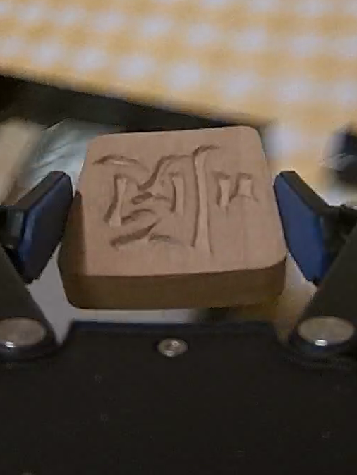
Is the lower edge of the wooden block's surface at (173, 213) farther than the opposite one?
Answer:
no
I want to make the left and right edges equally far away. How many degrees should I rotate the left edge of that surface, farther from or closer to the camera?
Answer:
turn it closer to the camera by 7°
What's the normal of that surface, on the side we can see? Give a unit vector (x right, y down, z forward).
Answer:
x=-0.09, y=-0.55, z=-0.83
